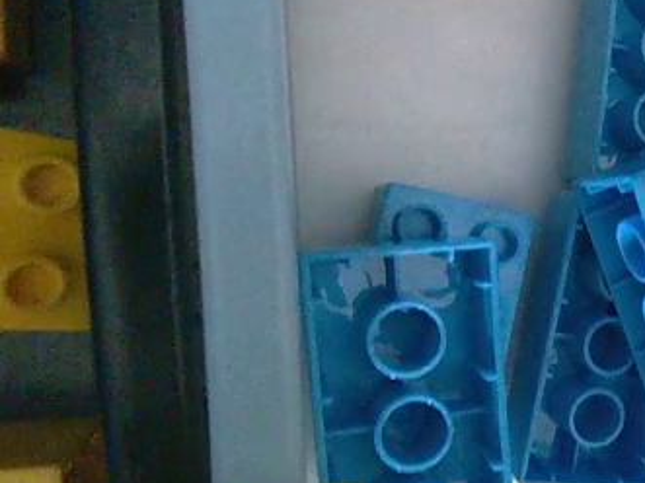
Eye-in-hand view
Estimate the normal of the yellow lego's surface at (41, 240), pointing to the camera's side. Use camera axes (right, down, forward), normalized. (0.40, 0.25, -0.88)
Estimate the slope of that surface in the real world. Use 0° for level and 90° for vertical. 27°
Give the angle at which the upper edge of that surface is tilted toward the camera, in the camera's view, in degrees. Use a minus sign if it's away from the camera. 15
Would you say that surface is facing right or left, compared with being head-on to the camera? right
